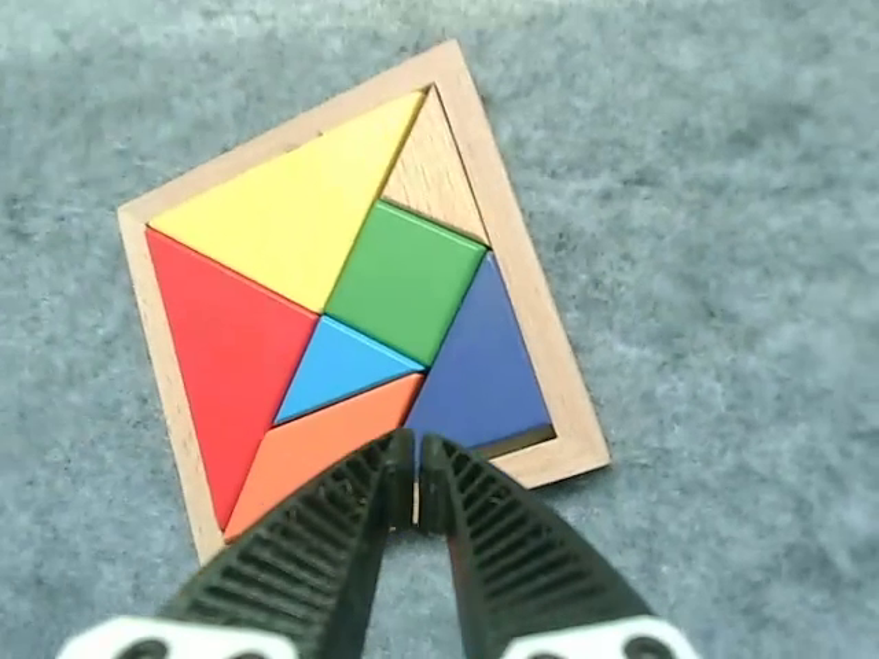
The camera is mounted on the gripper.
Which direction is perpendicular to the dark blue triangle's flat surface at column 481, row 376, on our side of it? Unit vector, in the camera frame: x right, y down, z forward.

(-0.30, -0.11, -0.95)

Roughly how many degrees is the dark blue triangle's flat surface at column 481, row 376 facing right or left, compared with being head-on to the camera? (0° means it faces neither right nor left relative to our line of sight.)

left by 14°

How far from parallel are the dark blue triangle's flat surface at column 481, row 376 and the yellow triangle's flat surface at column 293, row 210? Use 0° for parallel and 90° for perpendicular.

1°

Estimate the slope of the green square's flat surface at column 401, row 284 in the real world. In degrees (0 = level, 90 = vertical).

1°

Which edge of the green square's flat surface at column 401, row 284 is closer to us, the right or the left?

the right edge

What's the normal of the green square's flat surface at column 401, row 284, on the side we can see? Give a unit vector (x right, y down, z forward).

(-0.29, -0.10, -0.95)

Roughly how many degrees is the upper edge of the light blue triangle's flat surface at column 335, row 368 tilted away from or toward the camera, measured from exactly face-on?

away from the camera by 2°

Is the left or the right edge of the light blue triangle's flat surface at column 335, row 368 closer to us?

the right edge

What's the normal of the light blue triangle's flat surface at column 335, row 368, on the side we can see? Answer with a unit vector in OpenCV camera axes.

(-0.31, -0.08, -0.95)

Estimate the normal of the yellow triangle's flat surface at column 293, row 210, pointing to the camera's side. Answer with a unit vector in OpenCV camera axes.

(-0.29, -0.10, -0.95)

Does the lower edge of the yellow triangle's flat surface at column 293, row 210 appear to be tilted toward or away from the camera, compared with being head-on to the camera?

toward the camera

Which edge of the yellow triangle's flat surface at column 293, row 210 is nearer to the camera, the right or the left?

the right edge

